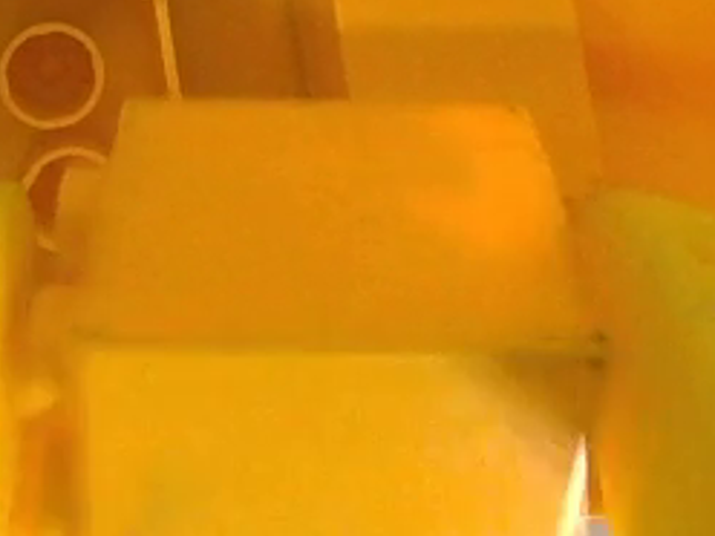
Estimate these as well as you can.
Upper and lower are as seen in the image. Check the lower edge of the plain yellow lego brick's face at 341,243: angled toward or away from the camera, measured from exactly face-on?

toward

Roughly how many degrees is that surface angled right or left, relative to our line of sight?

8 deg right

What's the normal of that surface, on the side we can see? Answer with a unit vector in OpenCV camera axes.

(0.10, -0.71, -0.69)

